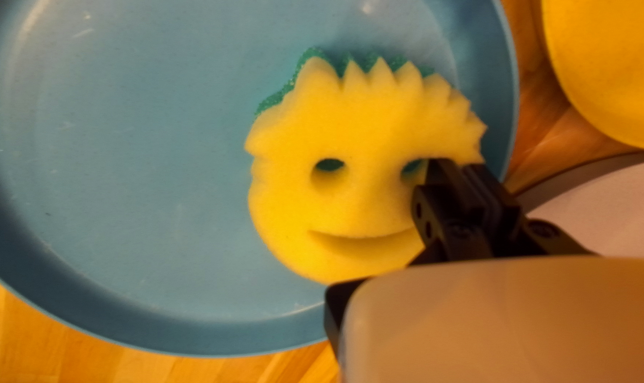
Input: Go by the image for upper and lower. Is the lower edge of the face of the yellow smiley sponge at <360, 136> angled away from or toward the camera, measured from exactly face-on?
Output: Away.
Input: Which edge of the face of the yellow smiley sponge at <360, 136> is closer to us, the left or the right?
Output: Left.
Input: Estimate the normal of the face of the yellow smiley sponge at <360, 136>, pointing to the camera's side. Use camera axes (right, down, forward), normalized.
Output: [0.14, 0.48, -0.87]
